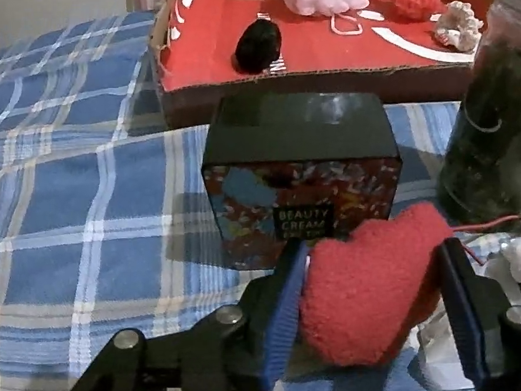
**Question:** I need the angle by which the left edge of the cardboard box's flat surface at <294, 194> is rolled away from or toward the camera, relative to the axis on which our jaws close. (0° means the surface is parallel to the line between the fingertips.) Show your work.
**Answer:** Normal (right, down, forward): x=-0.04, y=0.73, z=-0.68
Line between the fingertips: x=0.96, y=0.02, z=-0.29
Result: 10° toward

